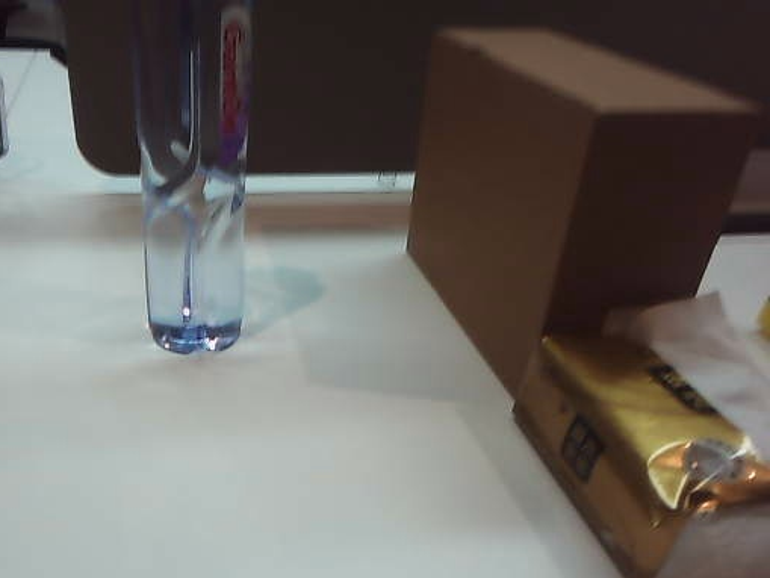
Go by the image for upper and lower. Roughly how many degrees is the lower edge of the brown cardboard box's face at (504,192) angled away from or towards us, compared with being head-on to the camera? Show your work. Normal (right, down, forward): x=-0.96, y=0.05, z=-0.28
Result: 1° away from us
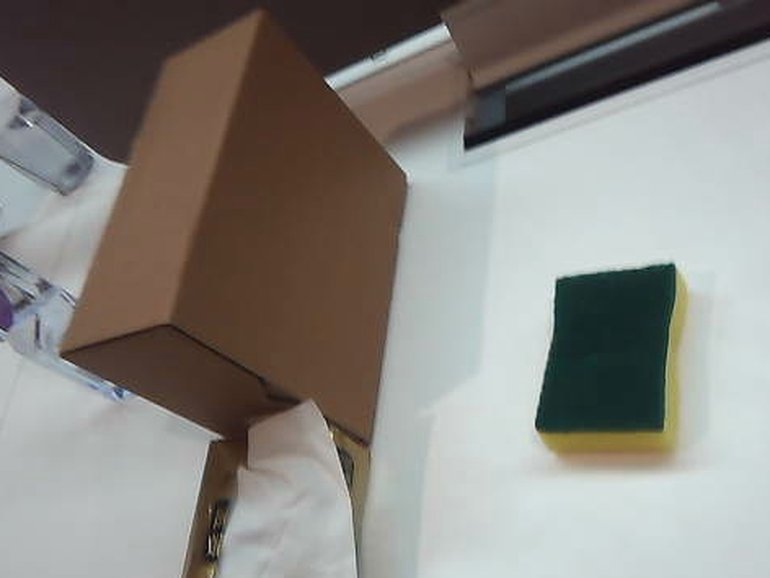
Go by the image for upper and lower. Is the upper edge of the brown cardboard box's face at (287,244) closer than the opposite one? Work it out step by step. Normal (right, down, forward): x=0.81, y=-0.23, z=-0.53
Result: no
